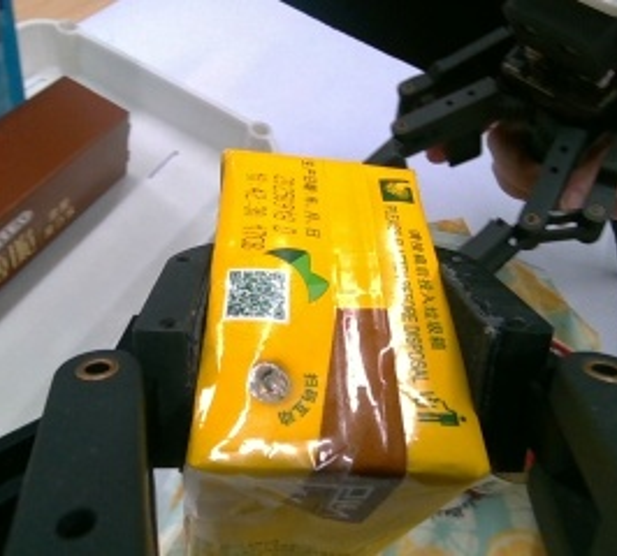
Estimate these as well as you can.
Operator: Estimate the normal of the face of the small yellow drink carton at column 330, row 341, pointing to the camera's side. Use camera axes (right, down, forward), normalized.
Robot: (0.17, -0.60, -0.78)
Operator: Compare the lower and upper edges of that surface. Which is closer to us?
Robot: Lower.
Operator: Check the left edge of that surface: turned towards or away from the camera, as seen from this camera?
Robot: Towards.
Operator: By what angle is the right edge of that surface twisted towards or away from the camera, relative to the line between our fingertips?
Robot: 6° away.
